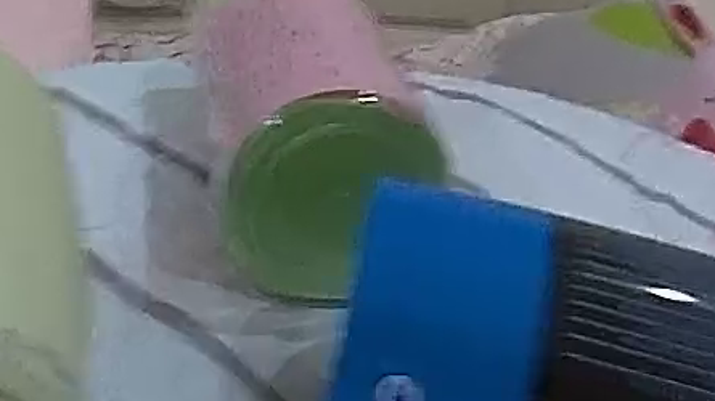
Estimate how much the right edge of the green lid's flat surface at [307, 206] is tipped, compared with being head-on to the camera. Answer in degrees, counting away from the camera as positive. 4
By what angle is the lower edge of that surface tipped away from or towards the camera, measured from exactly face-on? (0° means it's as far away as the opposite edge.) 26° away from the camera
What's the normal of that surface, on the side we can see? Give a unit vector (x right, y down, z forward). x=0.11, y=0.43, z=-0.90
